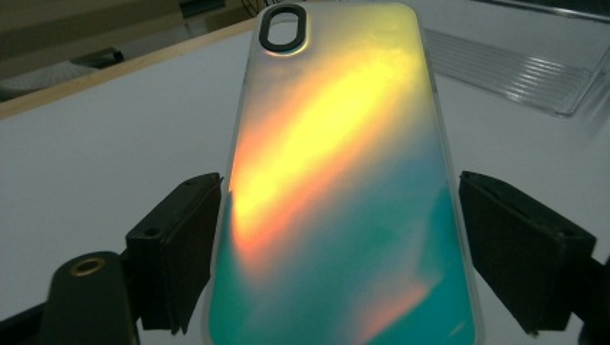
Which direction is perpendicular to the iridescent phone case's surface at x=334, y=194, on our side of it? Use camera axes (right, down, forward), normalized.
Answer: (-0.02, -0.46, -0.89)
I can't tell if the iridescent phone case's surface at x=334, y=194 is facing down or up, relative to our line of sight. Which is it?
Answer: Up.
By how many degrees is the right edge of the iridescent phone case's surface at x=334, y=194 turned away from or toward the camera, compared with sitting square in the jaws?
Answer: Toward the camera by 1 degree.
